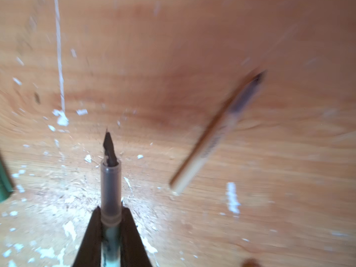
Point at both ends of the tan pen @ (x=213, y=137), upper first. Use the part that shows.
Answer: (x=263, y=70) and (x=172, y=191)
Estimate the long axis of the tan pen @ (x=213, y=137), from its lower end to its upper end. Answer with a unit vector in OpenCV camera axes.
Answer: x=0.59, y=-0.81, z=0.07
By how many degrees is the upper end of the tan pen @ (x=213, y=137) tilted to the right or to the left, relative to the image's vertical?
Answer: 37° right
